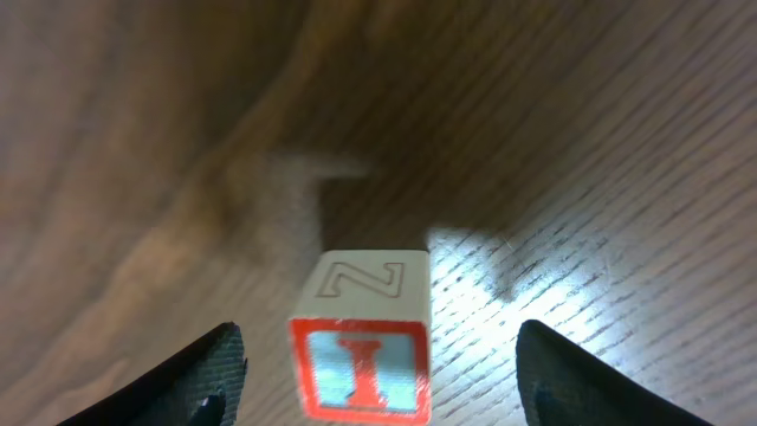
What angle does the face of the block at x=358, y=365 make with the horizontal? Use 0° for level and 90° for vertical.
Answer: 1°
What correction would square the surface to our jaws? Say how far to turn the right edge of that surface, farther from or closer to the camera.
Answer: turn it farther from the camera by 9°
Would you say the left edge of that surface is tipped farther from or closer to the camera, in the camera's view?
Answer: farther
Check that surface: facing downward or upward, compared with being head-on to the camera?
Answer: down
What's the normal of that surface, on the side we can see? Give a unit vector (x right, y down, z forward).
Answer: x=-0.15, y=0.35, z=-0.92
